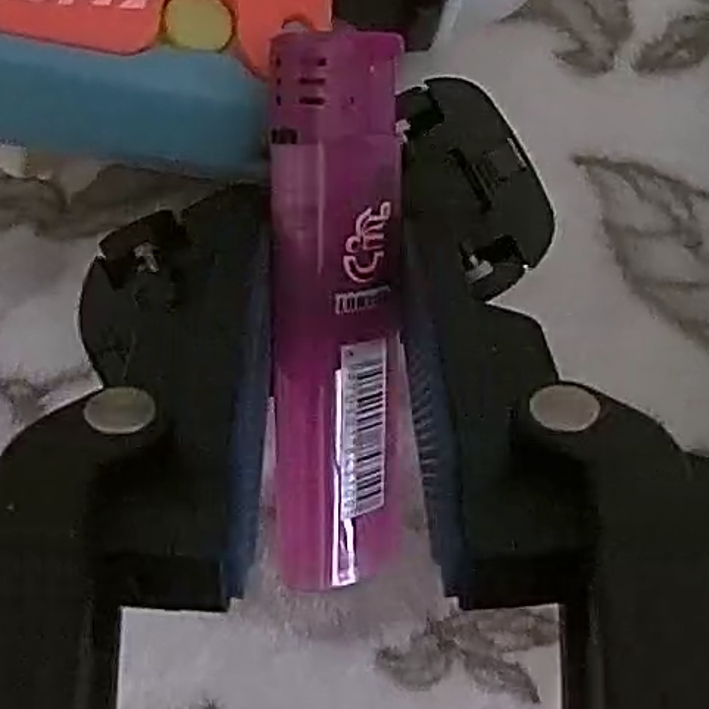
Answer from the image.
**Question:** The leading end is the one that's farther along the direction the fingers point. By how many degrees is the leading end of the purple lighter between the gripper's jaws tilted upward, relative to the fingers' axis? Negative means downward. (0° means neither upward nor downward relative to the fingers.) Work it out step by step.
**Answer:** Ends: upper 336,25; lower 339,592
Axis, lower to upper (right, down, forward): [0.00, -0.95, -0.31]
Fingers: [-0.04, -0.61, 0.79]
Result: 71

